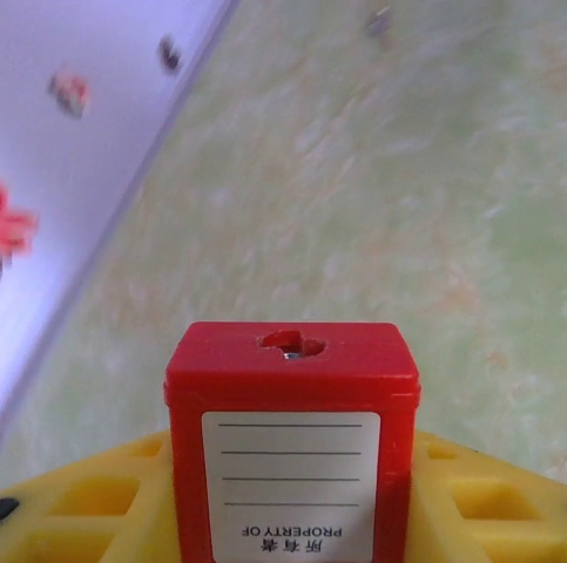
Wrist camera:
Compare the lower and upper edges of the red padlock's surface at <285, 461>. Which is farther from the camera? Lower
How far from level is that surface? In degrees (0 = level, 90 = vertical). 49 deg
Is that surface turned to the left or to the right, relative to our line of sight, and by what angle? Left by 2 deg
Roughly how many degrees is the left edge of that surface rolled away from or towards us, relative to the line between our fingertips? 0 deg
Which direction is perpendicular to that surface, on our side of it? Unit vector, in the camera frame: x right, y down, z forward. (-0.03, 0.31, -0.95)
